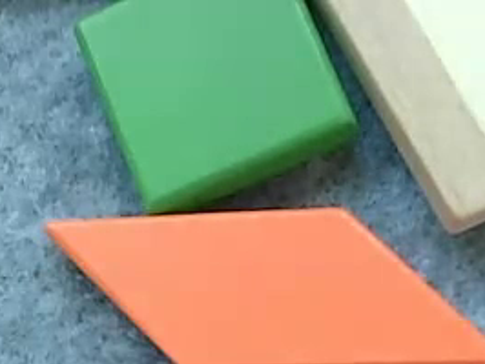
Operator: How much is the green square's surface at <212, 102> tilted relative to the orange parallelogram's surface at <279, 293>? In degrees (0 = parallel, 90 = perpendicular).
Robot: 2°
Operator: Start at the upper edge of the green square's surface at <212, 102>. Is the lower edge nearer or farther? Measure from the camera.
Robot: nearer
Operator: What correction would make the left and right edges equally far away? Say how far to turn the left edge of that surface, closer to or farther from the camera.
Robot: turn it 12° closer to the camera
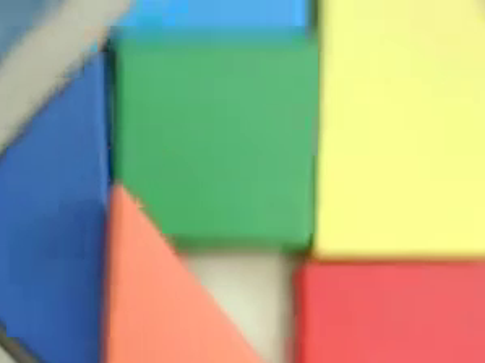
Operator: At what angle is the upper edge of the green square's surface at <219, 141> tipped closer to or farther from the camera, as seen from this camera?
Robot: 15° farther
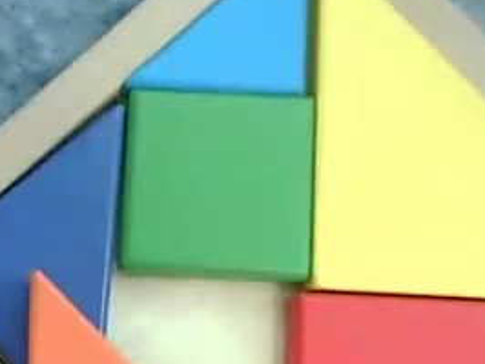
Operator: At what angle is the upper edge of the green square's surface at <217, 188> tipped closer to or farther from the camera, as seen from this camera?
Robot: 15° farther
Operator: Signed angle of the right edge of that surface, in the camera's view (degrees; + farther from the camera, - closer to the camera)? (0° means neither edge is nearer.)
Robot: 9
